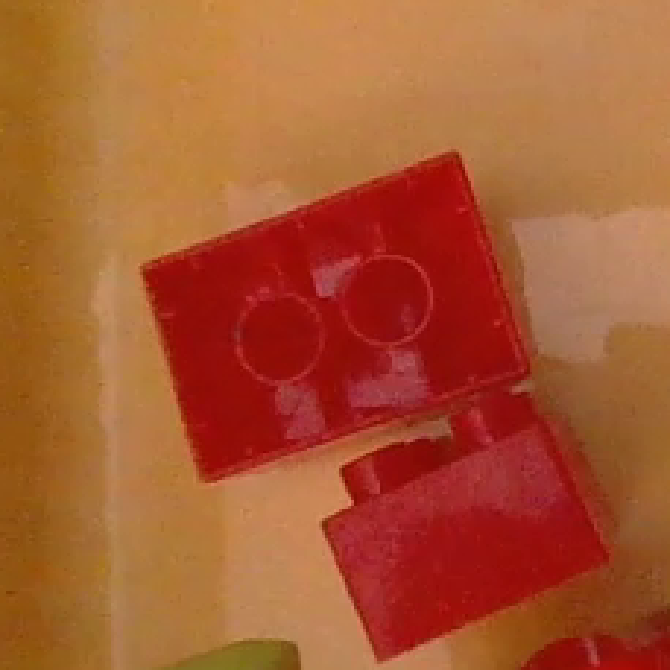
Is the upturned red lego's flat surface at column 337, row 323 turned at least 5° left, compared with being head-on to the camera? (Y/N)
Y
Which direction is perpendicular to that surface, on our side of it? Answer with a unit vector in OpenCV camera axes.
x=-0.30, y=-0.03, z=-0.95
